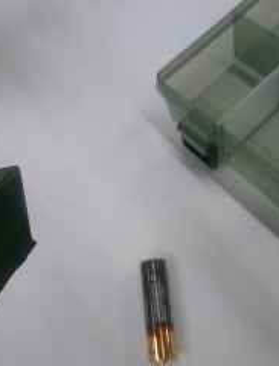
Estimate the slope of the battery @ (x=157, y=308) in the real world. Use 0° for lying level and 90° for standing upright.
1°
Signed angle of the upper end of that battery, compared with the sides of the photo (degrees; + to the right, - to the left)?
-6
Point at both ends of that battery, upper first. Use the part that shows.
(x=152, y=259) and (x=162, y=362)
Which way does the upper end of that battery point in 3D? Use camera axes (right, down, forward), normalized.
[-0.09, -0.91, 0.41]
